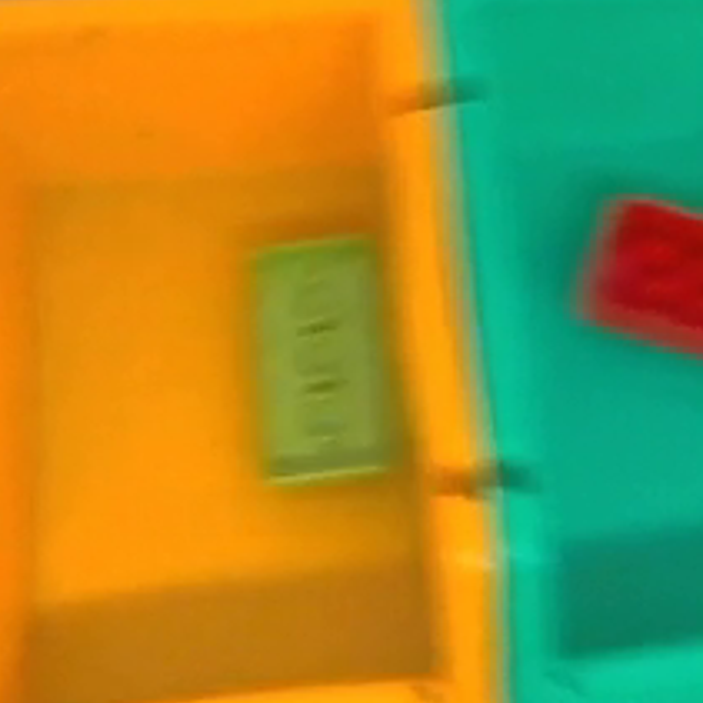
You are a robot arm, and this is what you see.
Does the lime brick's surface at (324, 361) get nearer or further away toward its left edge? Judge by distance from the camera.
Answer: Further away
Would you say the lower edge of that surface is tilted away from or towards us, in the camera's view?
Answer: Towards us
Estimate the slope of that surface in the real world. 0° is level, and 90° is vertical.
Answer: 7°
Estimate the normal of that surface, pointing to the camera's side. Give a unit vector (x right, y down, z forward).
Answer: x=-0.19, y=-0.33, z=-0.93
